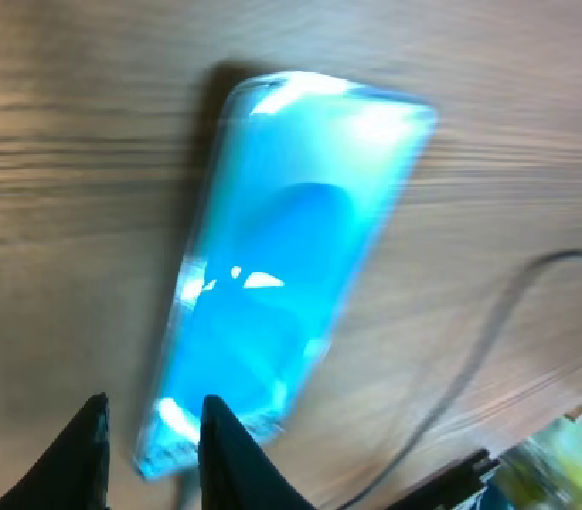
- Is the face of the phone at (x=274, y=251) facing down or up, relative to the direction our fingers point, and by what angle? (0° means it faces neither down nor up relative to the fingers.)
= 8 degrees down
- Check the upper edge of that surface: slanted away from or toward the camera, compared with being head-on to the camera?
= toward
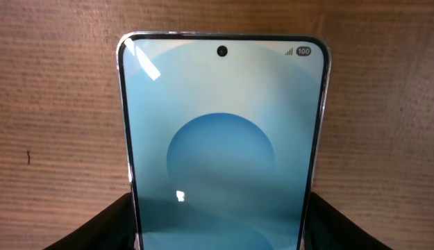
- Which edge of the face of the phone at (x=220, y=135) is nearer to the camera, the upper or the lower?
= upper
